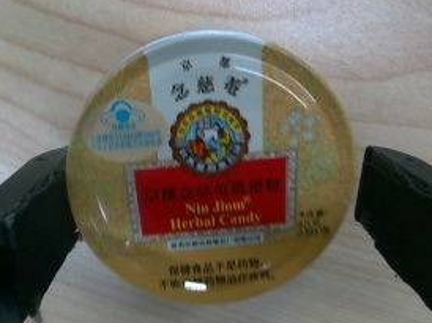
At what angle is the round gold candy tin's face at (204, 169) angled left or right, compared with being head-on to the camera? 5° right
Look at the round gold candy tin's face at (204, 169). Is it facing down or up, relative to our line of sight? down
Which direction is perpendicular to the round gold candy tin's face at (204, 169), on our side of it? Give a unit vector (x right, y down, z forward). x=0.11, y=0.34, z=-0.93
